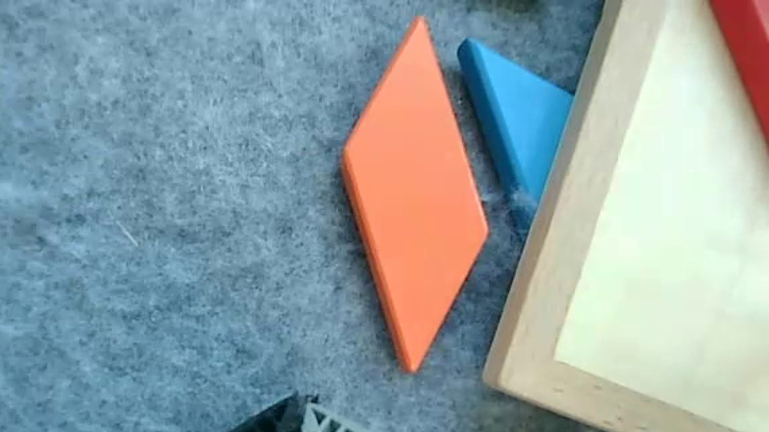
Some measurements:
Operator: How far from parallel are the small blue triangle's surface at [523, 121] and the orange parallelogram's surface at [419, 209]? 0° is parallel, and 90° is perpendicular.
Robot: 4 deg
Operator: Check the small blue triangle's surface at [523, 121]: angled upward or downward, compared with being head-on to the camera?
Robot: up
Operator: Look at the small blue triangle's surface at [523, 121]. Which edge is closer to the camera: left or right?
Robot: left
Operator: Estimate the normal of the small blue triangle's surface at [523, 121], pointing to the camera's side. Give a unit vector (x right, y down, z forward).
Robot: (0.25, -0.19, -0.95)
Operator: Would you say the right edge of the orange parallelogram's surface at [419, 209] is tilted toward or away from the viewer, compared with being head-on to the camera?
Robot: away
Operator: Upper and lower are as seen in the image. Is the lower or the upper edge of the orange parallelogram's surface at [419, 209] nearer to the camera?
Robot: lower
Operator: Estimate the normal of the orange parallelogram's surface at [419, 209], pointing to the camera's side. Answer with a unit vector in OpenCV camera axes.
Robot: (0.18, -0.20, -0.96)
